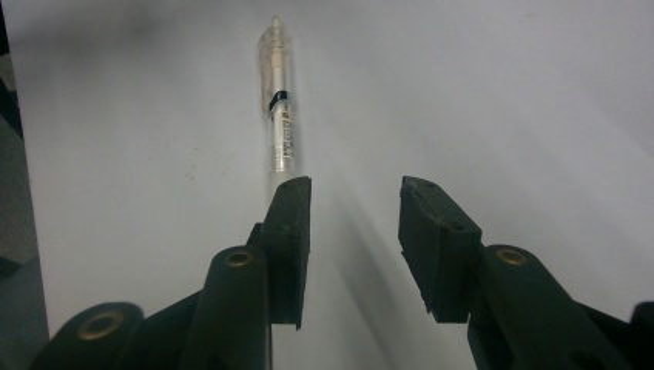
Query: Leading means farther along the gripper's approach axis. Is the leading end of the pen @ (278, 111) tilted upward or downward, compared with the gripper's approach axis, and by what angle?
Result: 51 degrees up
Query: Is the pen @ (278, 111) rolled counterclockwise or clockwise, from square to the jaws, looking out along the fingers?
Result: CCW
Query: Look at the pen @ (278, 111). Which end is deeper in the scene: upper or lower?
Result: upper
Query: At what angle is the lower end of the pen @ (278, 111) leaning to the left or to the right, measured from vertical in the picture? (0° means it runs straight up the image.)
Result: 5 degrees right
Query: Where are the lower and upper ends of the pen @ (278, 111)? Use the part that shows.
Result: (285, 195) and (270, 17)
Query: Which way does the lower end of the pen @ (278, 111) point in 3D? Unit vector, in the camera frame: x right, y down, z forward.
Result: [0.13, 0.92, -0.36]
